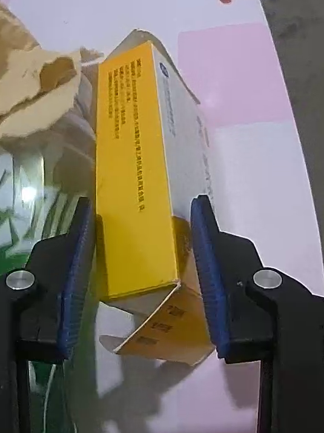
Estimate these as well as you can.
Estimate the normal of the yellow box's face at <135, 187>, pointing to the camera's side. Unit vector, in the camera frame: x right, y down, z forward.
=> (-0.47, -0.37, -0.80)
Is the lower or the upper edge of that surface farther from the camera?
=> the upper edge
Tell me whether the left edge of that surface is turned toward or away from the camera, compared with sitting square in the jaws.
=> away from the camera
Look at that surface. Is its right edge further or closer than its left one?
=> closer
